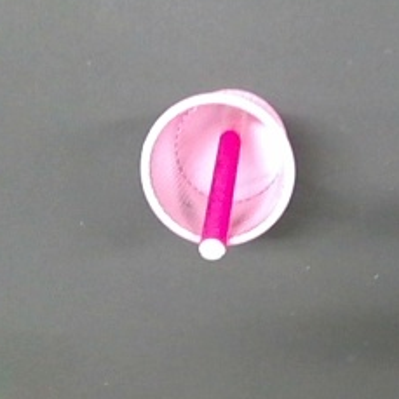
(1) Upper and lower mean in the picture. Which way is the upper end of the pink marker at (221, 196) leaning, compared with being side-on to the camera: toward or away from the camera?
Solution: Away
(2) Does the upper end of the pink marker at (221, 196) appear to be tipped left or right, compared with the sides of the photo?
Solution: Right
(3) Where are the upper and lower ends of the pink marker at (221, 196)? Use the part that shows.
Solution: (232, 131) and (211, 259)
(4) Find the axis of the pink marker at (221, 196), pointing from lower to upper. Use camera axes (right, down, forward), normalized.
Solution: [0.14, -0.75, 0.65]
